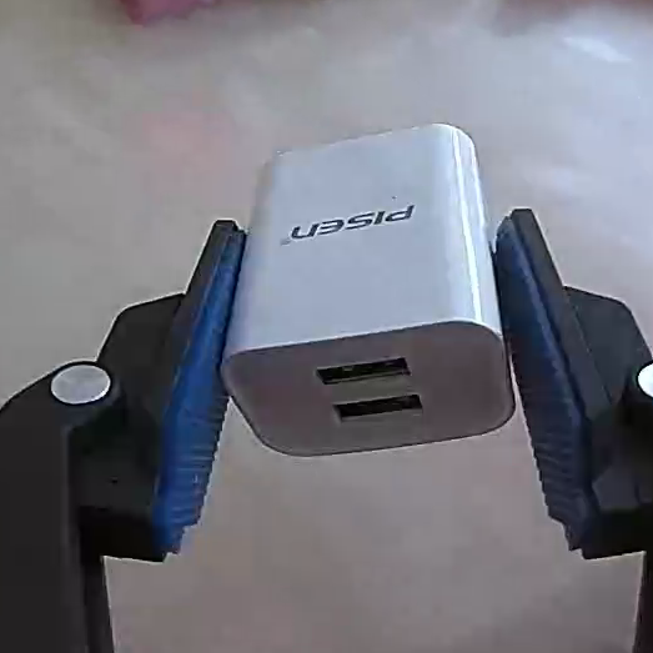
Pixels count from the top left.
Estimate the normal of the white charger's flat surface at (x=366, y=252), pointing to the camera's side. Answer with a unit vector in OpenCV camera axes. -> x=-0.18, y=-0.65, z=-0.74
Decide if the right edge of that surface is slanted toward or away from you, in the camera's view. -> Toward.
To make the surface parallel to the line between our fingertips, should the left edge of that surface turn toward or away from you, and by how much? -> Turn it 9° toward me.
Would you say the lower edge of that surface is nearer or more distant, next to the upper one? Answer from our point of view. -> Nearer.
